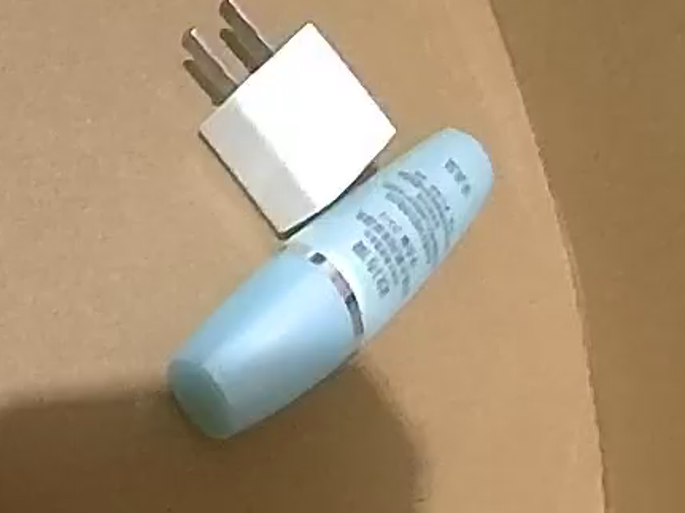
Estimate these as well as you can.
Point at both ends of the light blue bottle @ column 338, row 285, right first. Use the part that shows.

column 479, row 144 and column 186, row 414

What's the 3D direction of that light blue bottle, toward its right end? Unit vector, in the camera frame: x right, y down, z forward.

x=0.66, y=-0.55, z=0.52

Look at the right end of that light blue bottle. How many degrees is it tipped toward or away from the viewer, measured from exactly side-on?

31° away

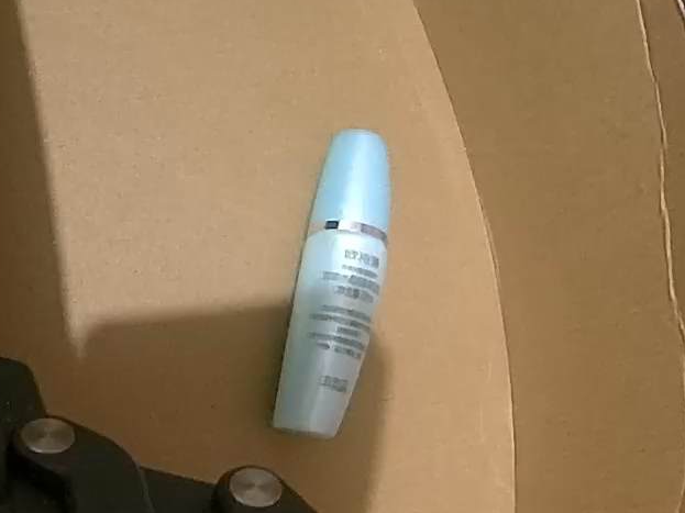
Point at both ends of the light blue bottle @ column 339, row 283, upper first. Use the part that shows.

column 360, row 129 and column 302, row 435

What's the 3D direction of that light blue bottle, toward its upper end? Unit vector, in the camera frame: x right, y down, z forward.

x=0.16, y=-0.96, z=0.24

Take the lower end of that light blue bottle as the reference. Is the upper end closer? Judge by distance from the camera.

no

